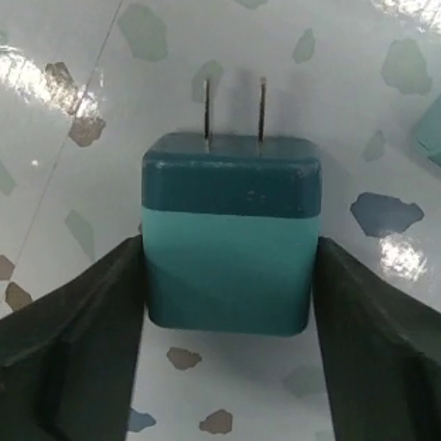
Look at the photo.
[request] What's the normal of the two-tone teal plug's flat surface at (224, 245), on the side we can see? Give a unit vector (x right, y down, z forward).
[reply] x=-0.11, y=0.39, z=-0.91
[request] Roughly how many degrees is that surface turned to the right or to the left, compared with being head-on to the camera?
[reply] to the left by 7°
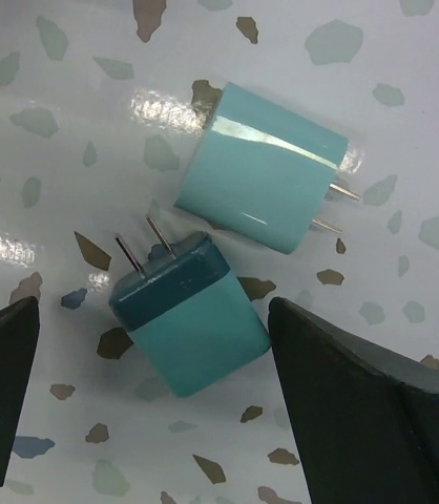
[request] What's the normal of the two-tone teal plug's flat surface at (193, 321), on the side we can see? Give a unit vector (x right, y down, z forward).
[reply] x=0.16, y=0.21, z=-0.96
